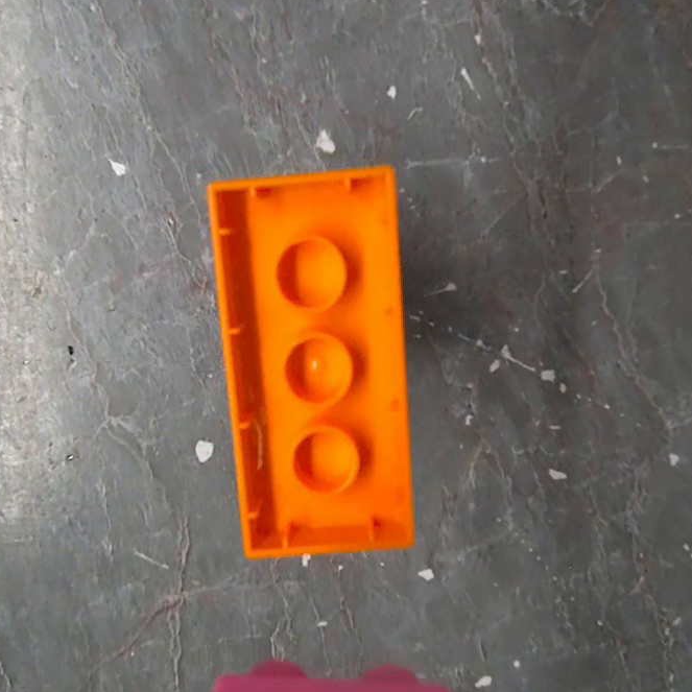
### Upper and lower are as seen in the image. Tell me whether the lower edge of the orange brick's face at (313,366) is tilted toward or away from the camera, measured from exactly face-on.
away

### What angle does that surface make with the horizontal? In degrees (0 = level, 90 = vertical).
4 degrees

